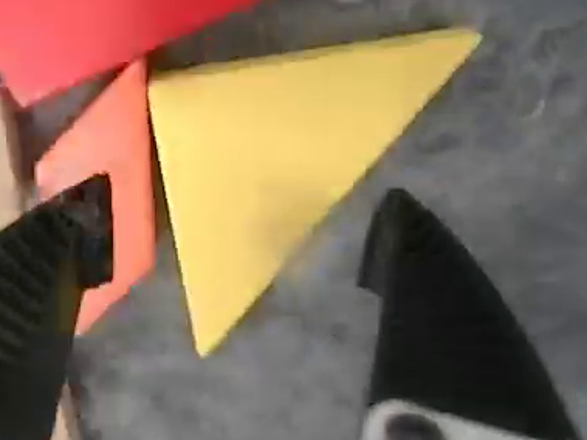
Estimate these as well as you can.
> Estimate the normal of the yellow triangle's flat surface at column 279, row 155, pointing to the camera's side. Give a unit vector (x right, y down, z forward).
x=0.11, y=0.44, z=-0.89
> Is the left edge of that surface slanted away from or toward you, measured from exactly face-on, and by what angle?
toward me by 6°
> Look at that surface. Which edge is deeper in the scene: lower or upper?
the lower edge
